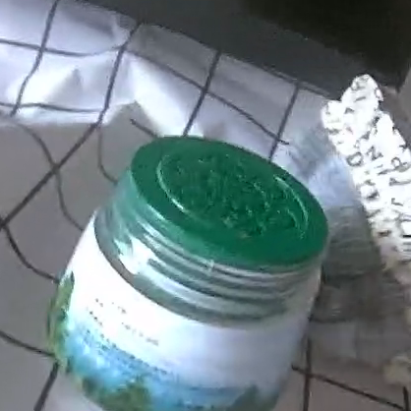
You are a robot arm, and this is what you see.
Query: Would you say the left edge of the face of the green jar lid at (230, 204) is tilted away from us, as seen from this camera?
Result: no
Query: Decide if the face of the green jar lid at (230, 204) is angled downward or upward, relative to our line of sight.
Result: up
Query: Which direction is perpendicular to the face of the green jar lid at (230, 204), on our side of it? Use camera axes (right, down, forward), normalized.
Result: x=0.33, y=-0.74, z=-0.59
